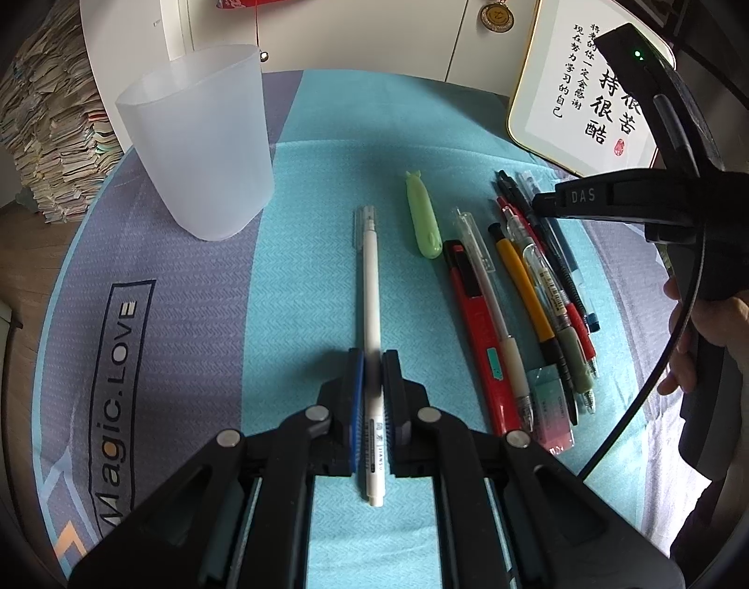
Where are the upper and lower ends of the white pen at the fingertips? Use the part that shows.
368,205 and 377,506
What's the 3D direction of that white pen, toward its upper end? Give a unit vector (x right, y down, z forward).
[-0.03, -0.90, 0.44]
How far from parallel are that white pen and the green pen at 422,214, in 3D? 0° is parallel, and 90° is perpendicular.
3 degrees
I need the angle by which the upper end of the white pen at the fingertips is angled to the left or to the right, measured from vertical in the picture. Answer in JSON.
{"direction": "left", "degrees": 2}
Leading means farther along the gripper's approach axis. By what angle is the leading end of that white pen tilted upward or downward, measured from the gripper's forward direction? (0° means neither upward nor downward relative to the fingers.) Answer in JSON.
{"direction": "up", "degrees": 47}
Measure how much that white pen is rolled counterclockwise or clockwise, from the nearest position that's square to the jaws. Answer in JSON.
{"direction": "CCW", "degrees": 2}
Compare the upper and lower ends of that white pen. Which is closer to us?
Lower
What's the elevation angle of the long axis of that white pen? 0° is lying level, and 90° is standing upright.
0 degrees
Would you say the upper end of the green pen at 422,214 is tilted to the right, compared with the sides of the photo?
Nope
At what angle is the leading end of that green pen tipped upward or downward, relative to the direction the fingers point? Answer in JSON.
{"direction": "up", "degrees": 45}
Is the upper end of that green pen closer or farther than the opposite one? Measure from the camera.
Farther
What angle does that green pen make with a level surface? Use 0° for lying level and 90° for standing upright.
2 degrees
